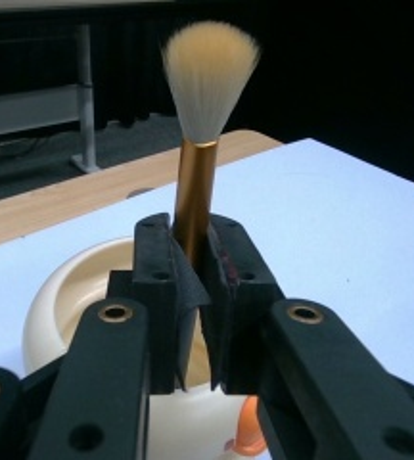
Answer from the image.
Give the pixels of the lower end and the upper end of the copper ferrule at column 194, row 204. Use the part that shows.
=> column 189, row 266 and column 199, row 141
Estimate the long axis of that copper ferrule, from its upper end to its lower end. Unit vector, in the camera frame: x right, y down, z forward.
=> [-0.09, 0.89, 0.45]
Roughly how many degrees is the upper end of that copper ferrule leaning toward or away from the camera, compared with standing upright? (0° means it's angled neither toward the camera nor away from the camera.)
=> 10 degrees away
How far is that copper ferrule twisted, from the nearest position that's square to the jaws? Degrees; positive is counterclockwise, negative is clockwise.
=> -1
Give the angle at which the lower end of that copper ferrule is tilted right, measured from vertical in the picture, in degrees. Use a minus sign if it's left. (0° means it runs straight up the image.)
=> -5
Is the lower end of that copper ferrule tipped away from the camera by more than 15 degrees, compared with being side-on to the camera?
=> Yep
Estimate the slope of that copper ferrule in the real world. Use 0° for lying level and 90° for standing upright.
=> 80 degrees
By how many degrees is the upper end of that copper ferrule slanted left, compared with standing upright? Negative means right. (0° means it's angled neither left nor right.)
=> 3
